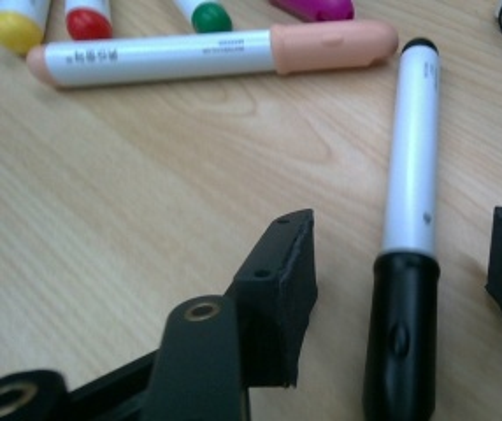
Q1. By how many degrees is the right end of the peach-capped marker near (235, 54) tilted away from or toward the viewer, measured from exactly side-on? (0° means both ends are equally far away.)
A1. 13° toward

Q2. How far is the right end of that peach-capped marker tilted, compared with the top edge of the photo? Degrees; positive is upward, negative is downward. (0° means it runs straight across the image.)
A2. 4

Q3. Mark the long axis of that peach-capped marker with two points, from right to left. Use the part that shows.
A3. (397, 41) and (30, 70)

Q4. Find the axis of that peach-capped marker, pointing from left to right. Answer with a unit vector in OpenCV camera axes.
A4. [0.97, -0.11, -0.22]

